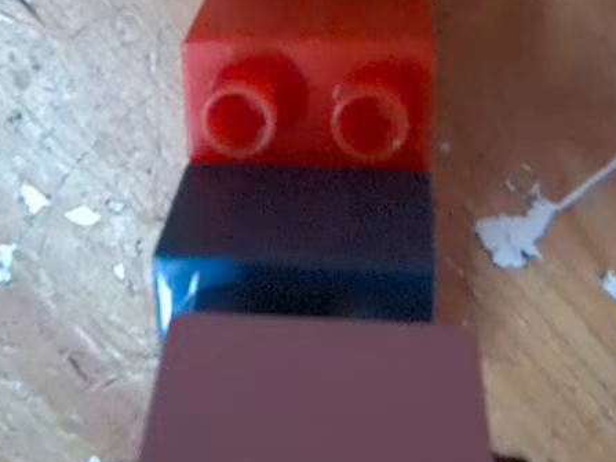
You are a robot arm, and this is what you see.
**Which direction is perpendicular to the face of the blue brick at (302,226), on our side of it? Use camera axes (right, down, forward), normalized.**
(0.02, -0.75, -0.66)

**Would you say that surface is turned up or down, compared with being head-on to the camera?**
up

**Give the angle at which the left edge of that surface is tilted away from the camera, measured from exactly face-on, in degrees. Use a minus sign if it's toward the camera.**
-1

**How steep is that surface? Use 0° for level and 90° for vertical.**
83°

